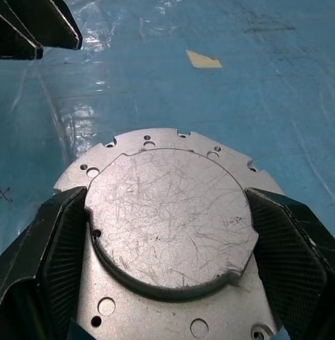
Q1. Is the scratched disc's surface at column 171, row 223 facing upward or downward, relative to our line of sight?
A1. upward

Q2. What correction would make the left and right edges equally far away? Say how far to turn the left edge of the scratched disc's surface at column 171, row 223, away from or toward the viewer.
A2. turn it away from the viewer by 7°

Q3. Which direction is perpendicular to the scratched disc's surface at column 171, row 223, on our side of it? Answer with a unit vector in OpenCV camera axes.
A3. (0.08, -0.65, -0.75)

